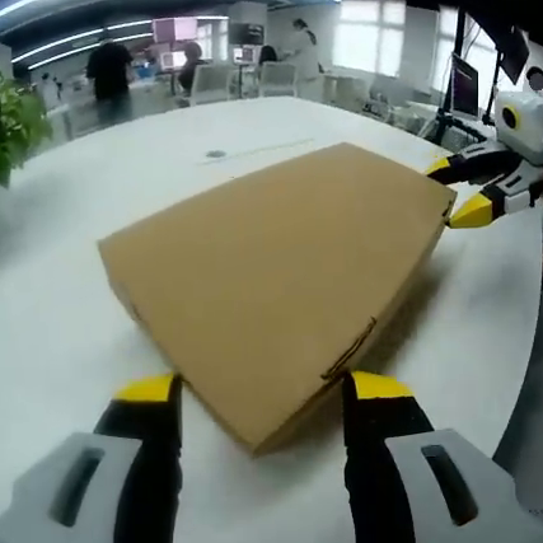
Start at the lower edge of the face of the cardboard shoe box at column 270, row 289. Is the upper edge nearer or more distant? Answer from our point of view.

more distant

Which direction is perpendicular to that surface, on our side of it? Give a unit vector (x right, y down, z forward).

[0.05, -0.68, -0.73]

